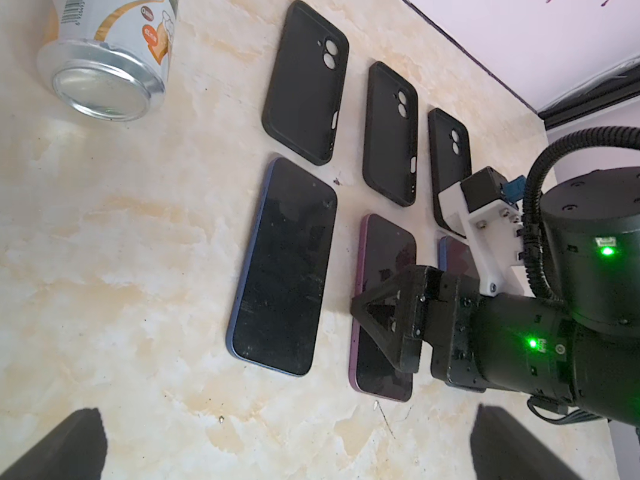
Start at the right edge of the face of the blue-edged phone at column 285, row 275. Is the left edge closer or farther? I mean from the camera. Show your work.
Normal (right, down, forward): x=0.65, y=-0.19, z=-0.73
Result: Closer.

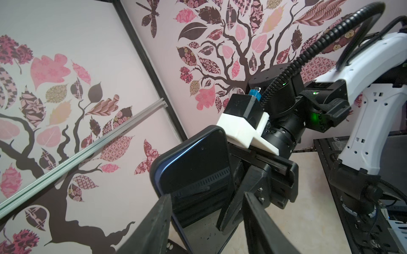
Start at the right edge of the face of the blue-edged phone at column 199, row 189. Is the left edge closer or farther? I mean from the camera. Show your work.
Normal (right, down, forward): x=0.65, y=0.24, z=-0.72
Result: Closer.

